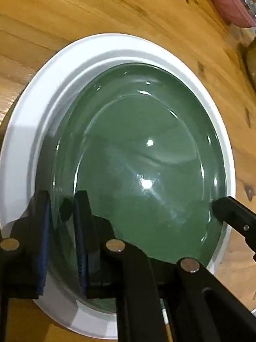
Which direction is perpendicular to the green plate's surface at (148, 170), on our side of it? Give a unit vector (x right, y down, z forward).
[0.61, -0.02, -0.79]
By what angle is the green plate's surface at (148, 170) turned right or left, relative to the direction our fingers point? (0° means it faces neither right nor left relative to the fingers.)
right by 22°
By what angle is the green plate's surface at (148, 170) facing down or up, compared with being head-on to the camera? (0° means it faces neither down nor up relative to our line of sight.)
up by 2°
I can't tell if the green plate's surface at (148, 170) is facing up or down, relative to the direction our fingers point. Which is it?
up
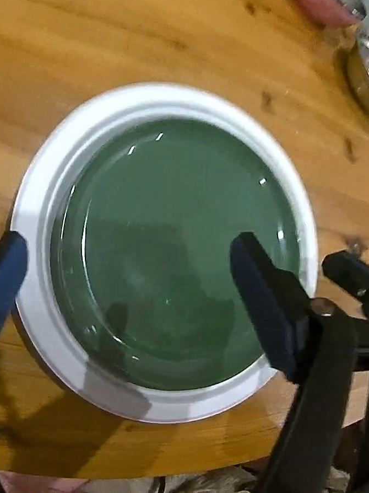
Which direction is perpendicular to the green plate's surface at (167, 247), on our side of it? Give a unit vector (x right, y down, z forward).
[0.48, -0.08, -0.87]
